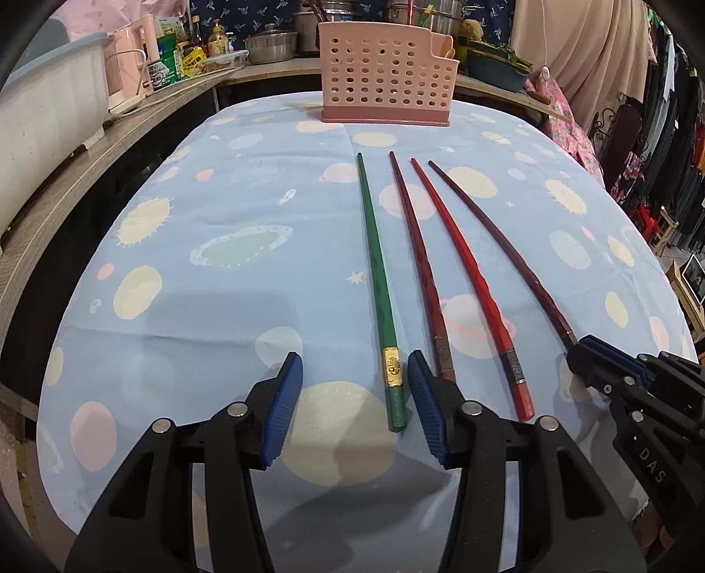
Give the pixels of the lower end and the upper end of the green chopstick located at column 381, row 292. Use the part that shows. column 398, row 432 and column 358, row 153
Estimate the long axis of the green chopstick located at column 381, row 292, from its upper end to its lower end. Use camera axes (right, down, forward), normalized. [0.06, 0.80, -0.59]
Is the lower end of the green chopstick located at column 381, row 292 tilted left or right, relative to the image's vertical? Right
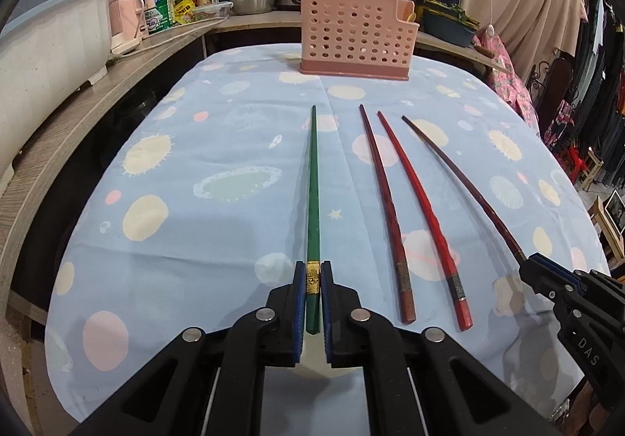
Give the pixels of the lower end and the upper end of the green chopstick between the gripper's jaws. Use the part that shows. column 313, row 335 and column 313, row 105
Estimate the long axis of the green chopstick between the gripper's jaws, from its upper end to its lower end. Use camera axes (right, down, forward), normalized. [0.00, 0.76, -0.65]
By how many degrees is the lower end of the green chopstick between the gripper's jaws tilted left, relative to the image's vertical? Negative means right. 0
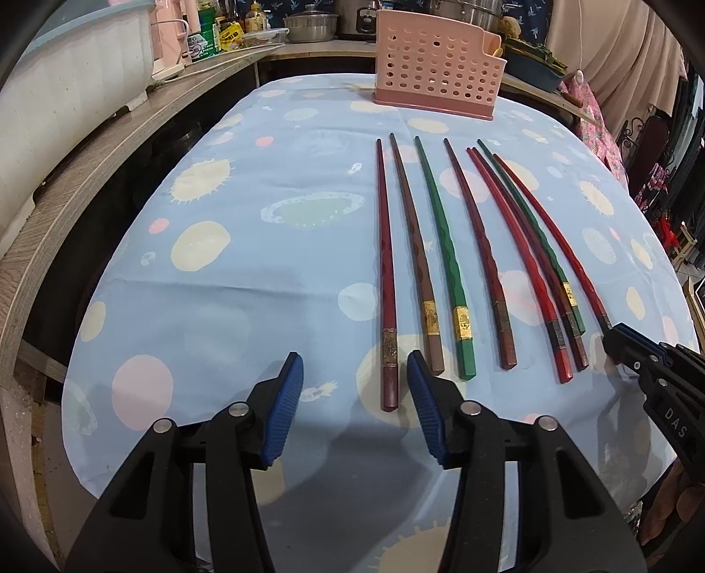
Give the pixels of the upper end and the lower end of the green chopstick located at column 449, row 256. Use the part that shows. column 415, row 137 and column 468, row 379
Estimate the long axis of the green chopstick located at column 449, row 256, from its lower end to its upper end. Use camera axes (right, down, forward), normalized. [0.04, -0.84, 0.54]
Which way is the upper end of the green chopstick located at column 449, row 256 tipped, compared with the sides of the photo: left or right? Left
